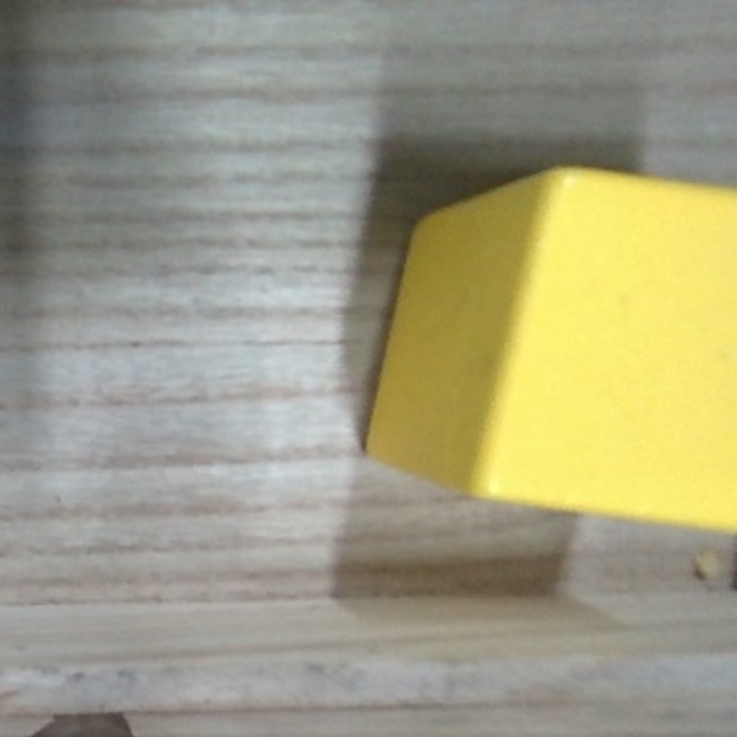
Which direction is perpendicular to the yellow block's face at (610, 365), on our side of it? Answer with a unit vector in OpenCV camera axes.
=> (0.33, -0.04, -0.94)
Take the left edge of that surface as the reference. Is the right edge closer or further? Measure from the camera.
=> Further
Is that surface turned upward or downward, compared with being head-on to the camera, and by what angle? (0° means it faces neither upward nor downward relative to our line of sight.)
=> Upward by 2 degrees
